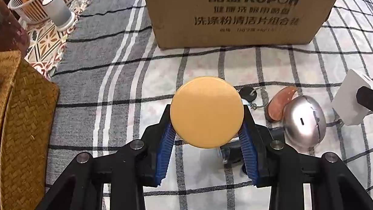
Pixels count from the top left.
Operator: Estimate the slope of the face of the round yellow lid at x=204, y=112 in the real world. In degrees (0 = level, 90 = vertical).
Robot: 14 degrees
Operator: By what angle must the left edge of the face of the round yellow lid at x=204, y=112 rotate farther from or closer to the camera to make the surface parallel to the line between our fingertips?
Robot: turn it 1 degree farther from the camera
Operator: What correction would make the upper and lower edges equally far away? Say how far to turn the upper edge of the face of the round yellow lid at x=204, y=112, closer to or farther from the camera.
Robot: turn it 3 degrees closer to the camera
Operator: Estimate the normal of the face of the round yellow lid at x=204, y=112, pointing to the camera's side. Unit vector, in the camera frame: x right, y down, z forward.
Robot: [-0.08, -0.10, -0.99]
